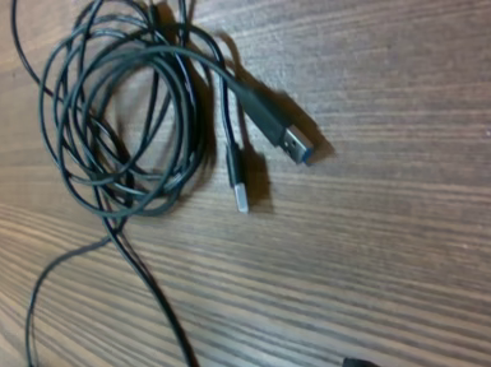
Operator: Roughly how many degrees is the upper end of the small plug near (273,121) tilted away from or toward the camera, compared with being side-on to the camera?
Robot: 21 deg away
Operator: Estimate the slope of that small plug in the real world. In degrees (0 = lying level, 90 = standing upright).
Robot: 4 deg
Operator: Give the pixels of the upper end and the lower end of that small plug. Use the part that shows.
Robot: (238,85) and (308,158)
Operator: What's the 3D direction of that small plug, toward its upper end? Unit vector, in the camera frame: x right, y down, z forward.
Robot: [-0.61, -0.73, 0.30]
